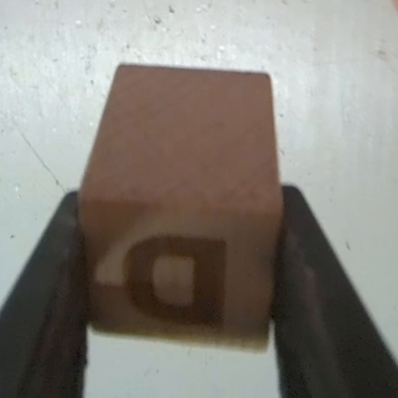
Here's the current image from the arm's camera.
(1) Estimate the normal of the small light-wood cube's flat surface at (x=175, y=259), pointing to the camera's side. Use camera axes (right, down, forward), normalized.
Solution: [-0.03, 0.65, -0.76]
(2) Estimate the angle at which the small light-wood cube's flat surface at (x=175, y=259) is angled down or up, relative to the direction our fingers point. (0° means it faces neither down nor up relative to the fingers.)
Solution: 12 degrees up
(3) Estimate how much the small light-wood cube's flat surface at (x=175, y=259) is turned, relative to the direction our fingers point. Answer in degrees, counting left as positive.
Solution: 2
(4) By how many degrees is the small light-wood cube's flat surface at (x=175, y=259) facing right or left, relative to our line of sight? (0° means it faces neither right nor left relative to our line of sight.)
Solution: 5 degrees left
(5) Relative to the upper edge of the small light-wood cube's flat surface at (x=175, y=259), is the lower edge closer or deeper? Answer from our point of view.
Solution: deeper
